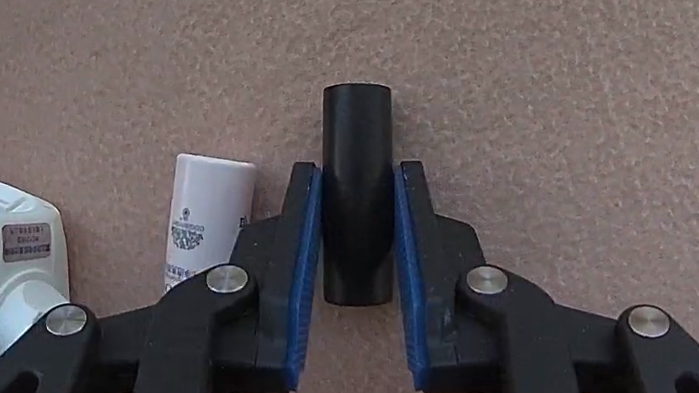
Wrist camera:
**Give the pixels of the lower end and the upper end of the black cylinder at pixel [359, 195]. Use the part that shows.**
[355, 306] and [362, 83]

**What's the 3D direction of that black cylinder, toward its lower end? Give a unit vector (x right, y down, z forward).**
(-0.03, 1.00, 0.04)

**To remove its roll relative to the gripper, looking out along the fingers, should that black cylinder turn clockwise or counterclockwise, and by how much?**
Turn it 2 degrees counterclockwise

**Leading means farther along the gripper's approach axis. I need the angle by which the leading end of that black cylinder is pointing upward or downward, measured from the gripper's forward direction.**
61 degrees upward

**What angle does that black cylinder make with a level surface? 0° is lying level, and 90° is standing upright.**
3 degrees

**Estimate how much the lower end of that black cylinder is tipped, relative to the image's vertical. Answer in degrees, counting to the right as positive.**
-2

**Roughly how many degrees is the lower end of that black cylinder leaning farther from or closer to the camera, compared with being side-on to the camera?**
2 degrees farther from the camera

